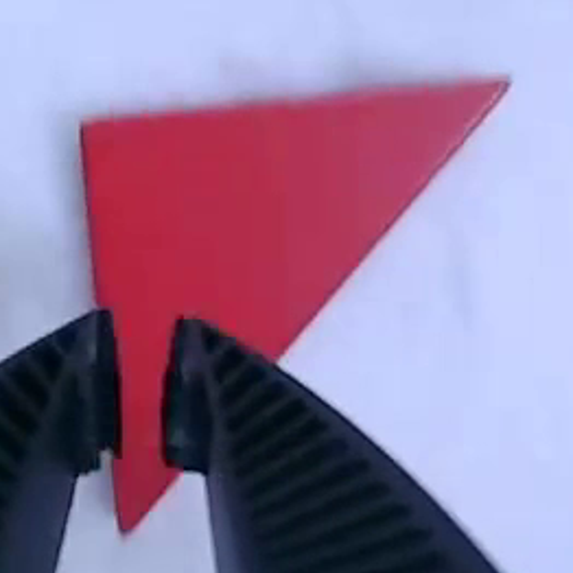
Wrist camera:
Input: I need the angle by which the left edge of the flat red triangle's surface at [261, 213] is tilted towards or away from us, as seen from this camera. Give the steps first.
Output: Normal (right, down, forward): [0.09, 0.18, -0.98]
Result: 4° towards
